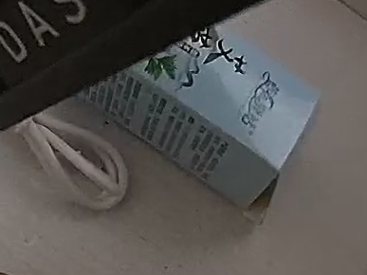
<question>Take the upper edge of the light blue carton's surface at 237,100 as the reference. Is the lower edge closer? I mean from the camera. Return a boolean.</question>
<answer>True</answer>
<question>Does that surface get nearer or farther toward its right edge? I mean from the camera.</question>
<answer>Farther</answer>
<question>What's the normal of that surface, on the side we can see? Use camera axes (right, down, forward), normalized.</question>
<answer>[0.26, -0.41, -0.88]</answer>
